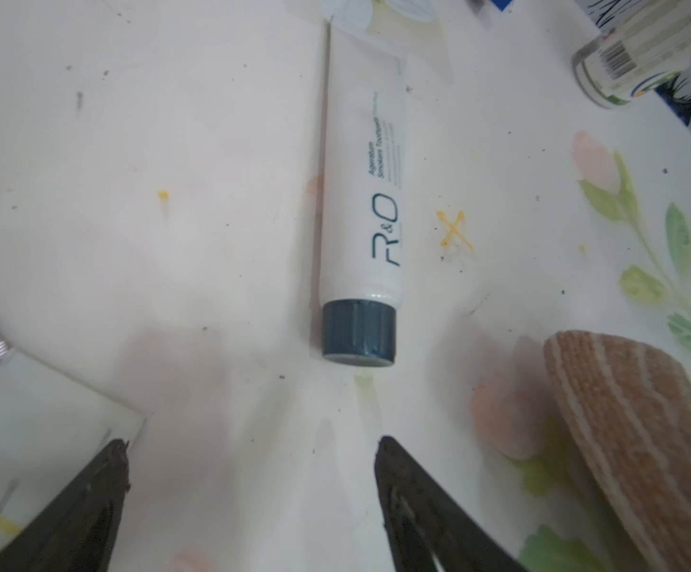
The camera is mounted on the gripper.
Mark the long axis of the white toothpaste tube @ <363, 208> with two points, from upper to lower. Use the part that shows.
<370, 17> and <356, 365>

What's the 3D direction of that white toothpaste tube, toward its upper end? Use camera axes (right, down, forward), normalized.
[0.06, -0.94, 0.34]

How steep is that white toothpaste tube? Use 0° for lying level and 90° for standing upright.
4°

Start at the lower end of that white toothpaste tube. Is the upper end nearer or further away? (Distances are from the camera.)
further away

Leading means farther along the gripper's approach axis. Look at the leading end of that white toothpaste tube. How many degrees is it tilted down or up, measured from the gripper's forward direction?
44° up

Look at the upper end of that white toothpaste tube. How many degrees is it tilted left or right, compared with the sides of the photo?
2° right

